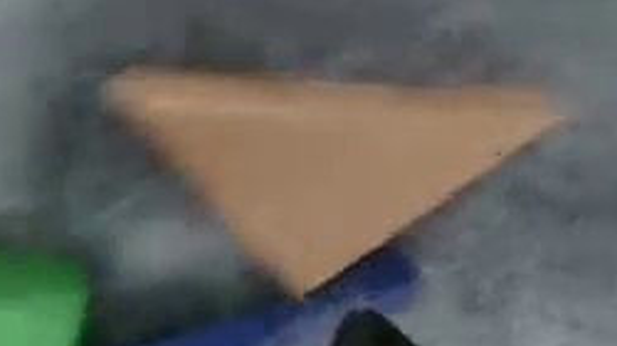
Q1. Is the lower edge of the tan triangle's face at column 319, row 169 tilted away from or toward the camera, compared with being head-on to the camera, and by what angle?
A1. Away by 23 degrees

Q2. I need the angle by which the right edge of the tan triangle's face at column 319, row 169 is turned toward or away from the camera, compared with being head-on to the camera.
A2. Away by 12 degrees

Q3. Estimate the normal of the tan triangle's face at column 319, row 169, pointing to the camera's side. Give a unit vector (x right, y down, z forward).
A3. (0.18, 0.38, -0.90)

